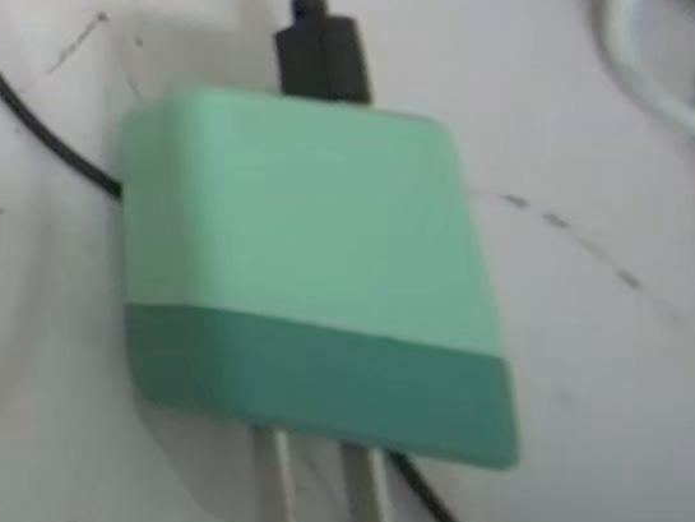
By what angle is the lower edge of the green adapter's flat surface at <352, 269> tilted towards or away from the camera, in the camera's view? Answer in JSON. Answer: {"direction": "towards", "degrees": 7}
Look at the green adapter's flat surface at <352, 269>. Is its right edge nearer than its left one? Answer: No.
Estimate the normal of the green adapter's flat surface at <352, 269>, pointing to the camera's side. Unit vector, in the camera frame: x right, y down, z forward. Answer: (0.58, -0.11, -0.81)
